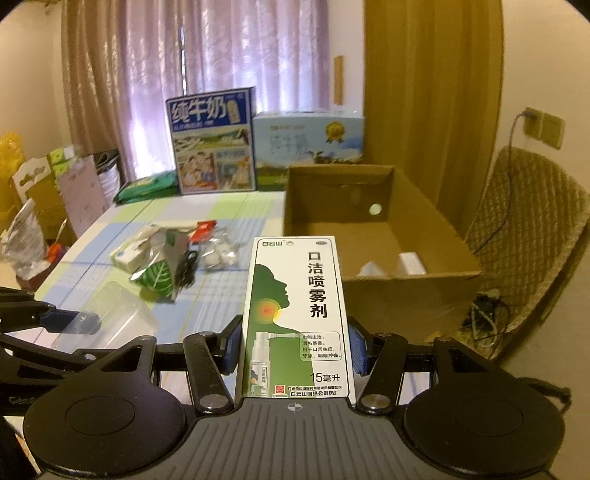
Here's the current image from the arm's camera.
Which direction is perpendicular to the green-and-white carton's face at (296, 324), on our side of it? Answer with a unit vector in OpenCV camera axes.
(0.00, -0.74, -0.67)
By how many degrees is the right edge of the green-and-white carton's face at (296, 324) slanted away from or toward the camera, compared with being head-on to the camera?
0°
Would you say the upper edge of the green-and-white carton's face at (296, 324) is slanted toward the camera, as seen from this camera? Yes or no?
No
